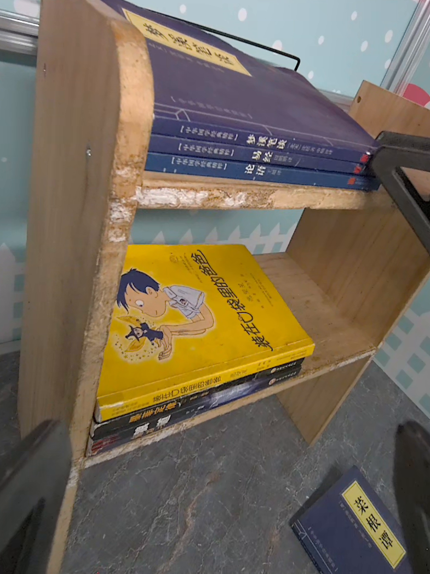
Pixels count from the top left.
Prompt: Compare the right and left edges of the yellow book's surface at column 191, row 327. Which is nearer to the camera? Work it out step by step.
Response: Normal (right, down, forward): [0.35, -0.69, -0.64]
Result: Left

